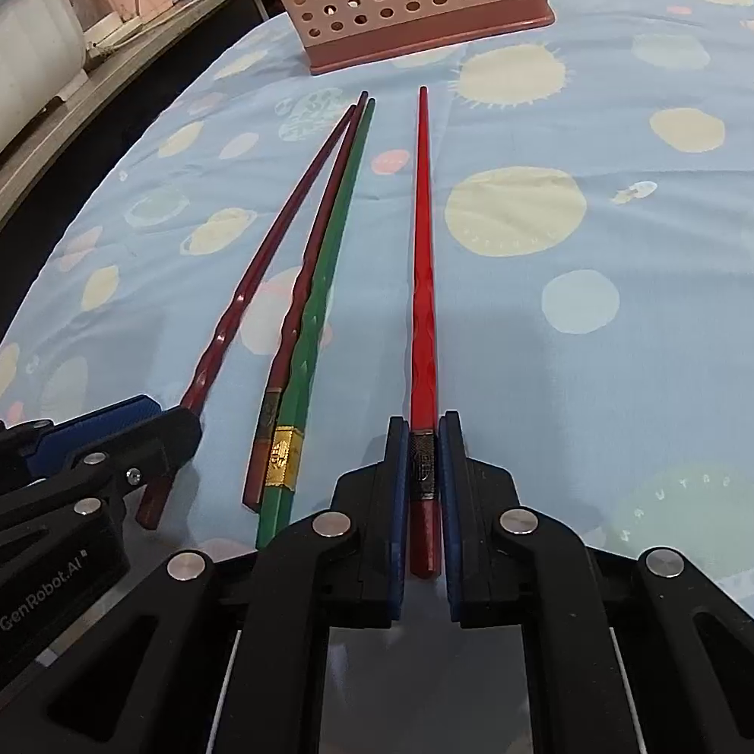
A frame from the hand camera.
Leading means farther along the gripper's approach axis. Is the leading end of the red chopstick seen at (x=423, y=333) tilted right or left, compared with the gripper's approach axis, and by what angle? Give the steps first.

Ends: upper (x=422, y=87); lower (x=425, y=578)
Axis, lower to upper (right, down, forward): [0.05, -0.86, 0.51]
Fingers: [0.10, -0.38, 0.92]
Result: 1 degree left

